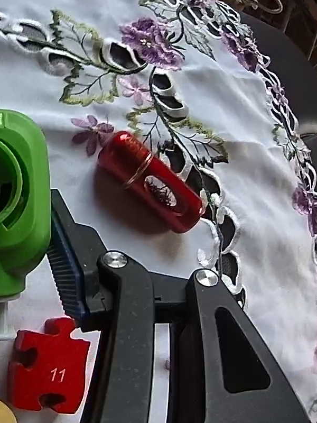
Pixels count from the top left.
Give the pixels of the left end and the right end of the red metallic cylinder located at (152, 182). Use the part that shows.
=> (106, 143) and (197, 222)
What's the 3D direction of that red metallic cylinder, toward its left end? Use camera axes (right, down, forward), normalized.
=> x=-0.73, y=-0.62, z=-0.30
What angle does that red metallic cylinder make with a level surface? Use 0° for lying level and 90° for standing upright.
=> 1°
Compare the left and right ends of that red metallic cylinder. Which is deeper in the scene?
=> the right end
